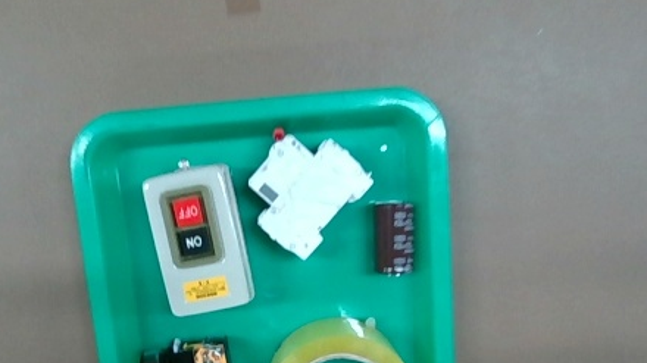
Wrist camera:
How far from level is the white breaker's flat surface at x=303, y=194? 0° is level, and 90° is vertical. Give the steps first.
Normal (right, down, forward): [0.10, 0.00, -1.00]
Up: [0.08, 0.01, -1.00]
Result: 1 degree
